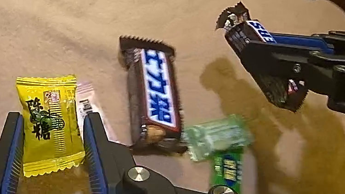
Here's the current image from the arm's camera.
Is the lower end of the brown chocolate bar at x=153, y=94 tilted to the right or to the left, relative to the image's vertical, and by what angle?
7 deg to the right.

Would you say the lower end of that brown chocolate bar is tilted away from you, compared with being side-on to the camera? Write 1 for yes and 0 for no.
0

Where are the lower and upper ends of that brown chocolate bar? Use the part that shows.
x=159, y=156 and x=143, y=31

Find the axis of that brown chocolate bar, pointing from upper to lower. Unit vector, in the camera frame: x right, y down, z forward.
(0.16, 0.86, -0.48)

